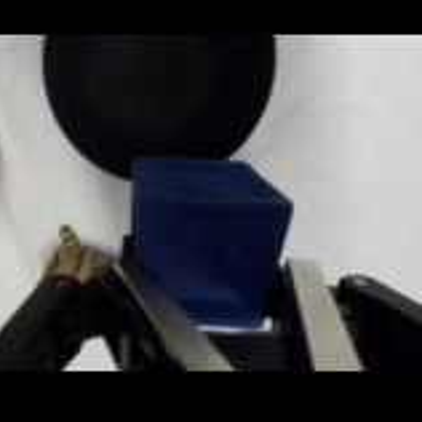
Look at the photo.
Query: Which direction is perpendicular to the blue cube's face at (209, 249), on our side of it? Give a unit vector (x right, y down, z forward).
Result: (0.18, 0.34, -0.92)
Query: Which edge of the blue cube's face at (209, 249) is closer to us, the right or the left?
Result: the left edge
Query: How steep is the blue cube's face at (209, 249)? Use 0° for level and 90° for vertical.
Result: 4 deg
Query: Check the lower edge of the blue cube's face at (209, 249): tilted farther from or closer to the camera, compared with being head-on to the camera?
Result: farther from the camera
